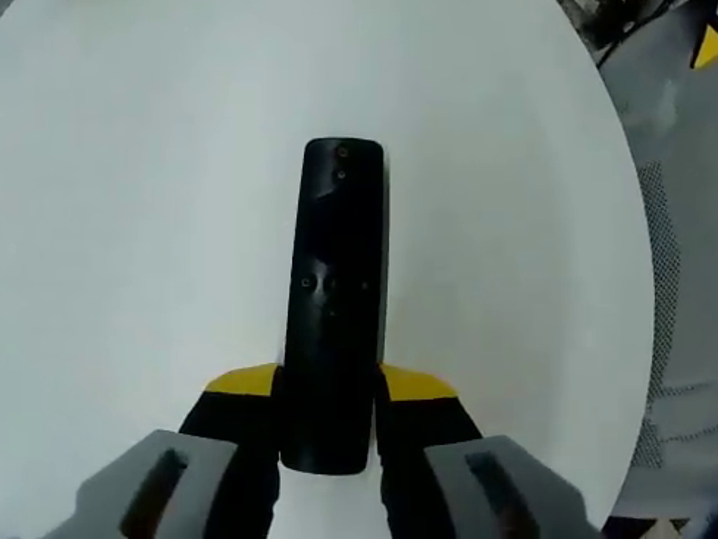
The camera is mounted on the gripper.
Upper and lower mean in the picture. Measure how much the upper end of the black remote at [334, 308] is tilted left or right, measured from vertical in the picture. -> right by 4°
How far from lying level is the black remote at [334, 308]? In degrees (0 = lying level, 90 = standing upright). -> 4°
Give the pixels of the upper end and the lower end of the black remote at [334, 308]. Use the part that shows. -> [344, 138] and [323, 474]
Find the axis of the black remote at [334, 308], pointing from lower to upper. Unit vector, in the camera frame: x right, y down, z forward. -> (0.04, -0.98, 0.20)
